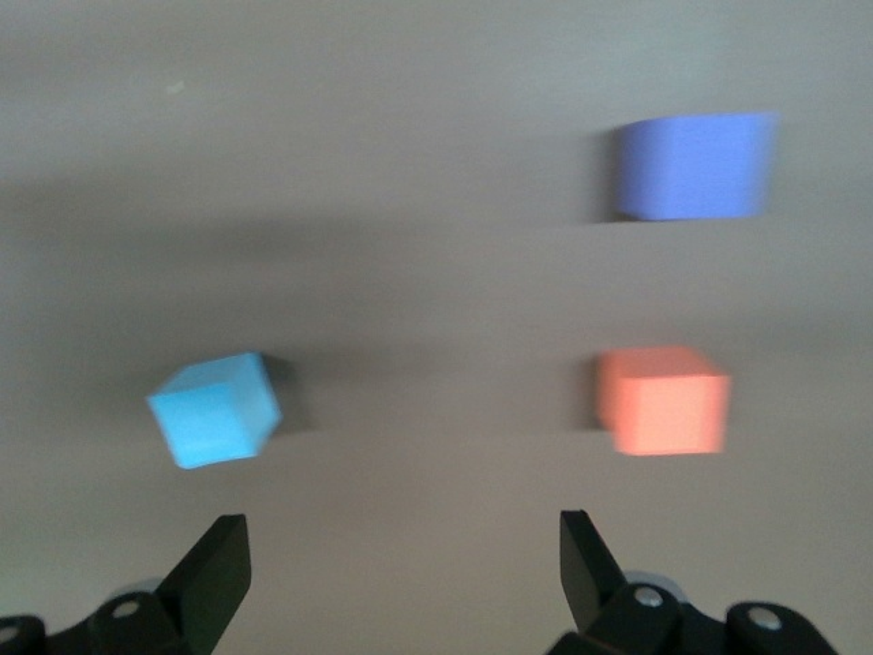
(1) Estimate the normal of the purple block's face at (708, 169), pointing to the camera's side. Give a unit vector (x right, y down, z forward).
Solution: [0.00, 0.34, -0.94]
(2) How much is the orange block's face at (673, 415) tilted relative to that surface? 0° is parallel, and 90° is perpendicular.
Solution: 4 deg
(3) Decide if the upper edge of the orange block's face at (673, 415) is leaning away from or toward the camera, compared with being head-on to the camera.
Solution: Toward
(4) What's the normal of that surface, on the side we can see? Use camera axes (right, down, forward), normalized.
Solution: [-0.03, 0.28, -0.96]
